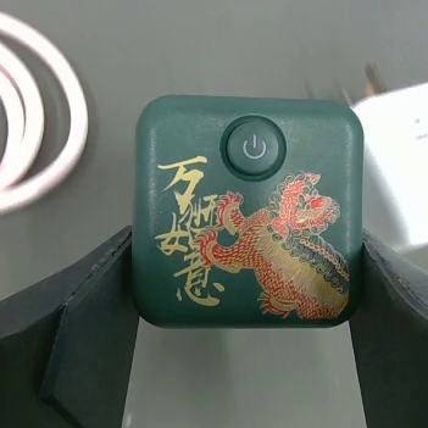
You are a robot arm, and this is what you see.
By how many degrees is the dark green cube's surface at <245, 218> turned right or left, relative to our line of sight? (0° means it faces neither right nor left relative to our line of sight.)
5° right

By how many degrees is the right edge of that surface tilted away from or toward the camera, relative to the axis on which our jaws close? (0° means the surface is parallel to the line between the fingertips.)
6° away

